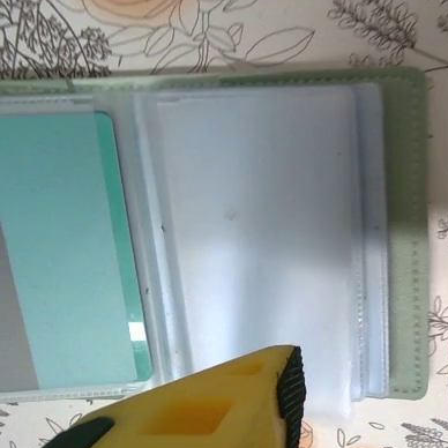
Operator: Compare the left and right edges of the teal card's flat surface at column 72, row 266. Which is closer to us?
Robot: right
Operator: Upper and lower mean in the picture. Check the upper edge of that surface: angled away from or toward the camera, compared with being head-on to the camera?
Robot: toward
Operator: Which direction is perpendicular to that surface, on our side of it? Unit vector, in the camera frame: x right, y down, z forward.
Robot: [-0.33, 0.30, -0.90]
